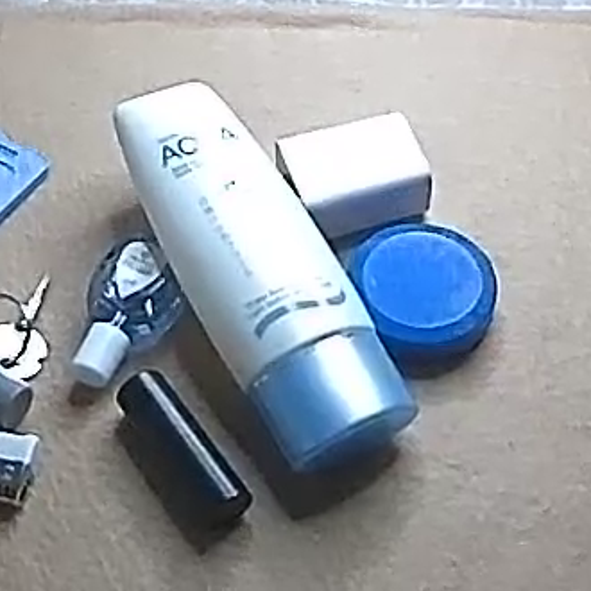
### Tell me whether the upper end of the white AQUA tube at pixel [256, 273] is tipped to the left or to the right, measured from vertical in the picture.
left

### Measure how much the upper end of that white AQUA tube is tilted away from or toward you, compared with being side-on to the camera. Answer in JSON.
{"direction": "away", "degrees": 29}

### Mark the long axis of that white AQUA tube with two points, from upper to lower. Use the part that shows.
[152, 85] and [363, 460]

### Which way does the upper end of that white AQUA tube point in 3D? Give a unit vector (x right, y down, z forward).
x=-0.45, y=-0.78, z=0.43

